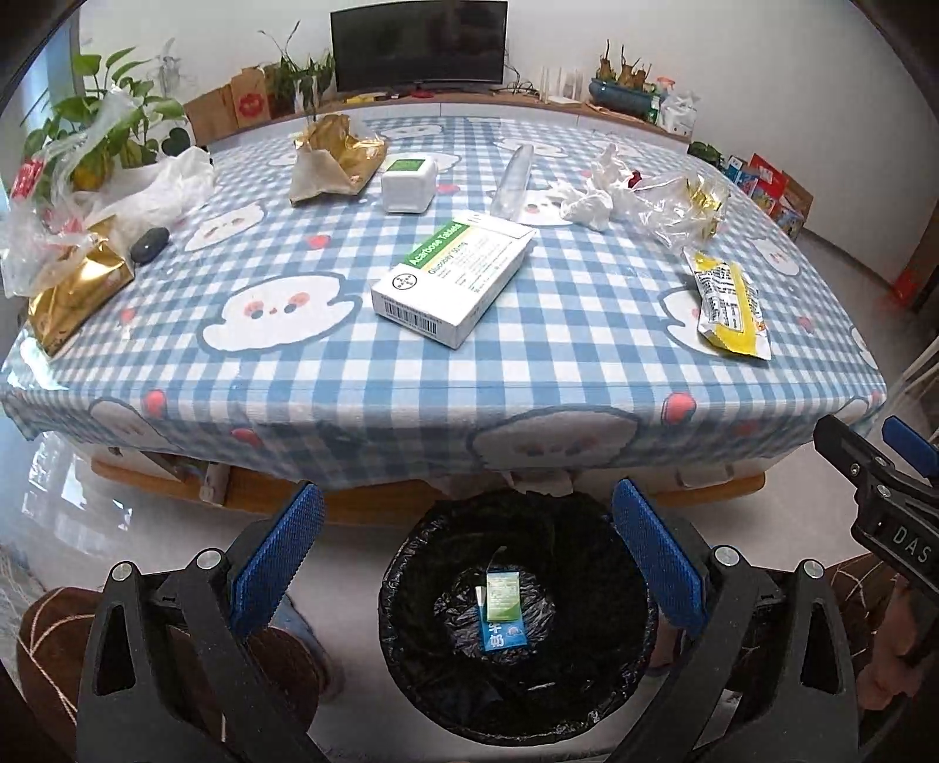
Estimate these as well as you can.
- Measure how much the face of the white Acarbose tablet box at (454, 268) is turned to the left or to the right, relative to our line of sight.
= 0°
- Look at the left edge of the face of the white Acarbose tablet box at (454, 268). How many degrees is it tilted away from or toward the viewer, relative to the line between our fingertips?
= toward the viewer by 1°
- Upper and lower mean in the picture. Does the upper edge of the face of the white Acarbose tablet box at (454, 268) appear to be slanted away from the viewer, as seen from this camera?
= yes
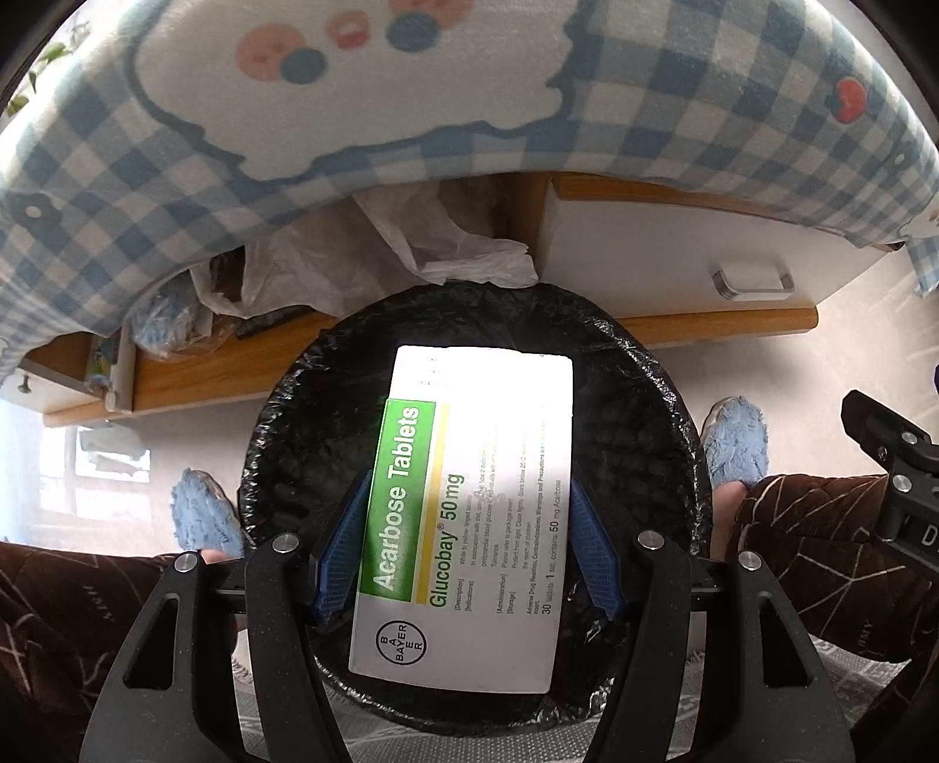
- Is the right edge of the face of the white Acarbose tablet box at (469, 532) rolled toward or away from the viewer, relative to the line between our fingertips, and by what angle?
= 0°
